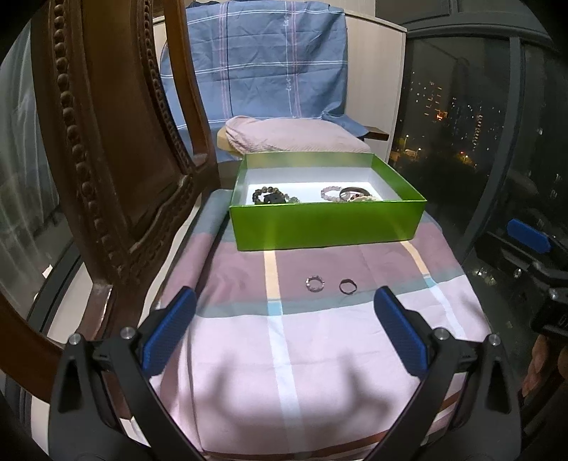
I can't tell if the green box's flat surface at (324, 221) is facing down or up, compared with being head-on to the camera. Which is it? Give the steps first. Normal (right, down, forward): x=0.06, y=0.62, z=-0.78
Result: Down
